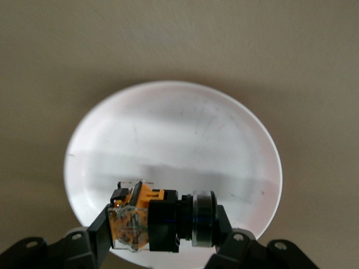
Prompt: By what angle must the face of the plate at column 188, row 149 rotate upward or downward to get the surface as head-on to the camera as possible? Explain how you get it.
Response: Normal (right, down, forward): (-0.05, 0.32, -0.95)
Result: turn it 23° upward

